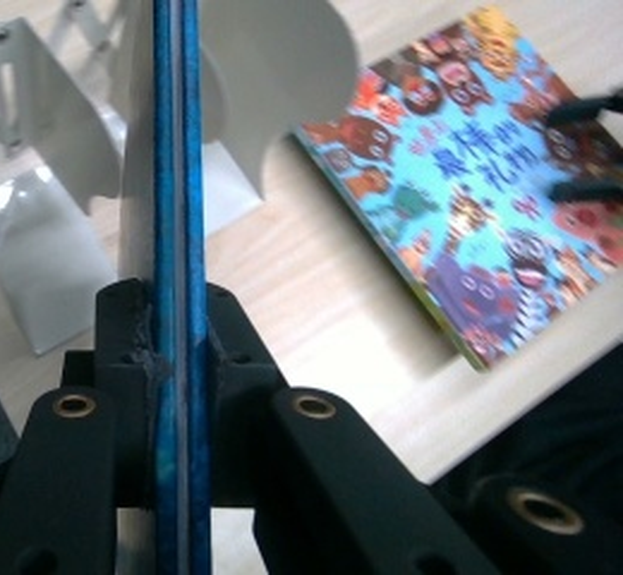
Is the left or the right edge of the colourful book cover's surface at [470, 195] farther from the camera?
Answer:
The right edge
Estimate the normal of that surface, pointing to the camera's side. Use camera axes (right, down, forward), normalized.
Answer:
x=0.45, y=-0.29, z=-0.85
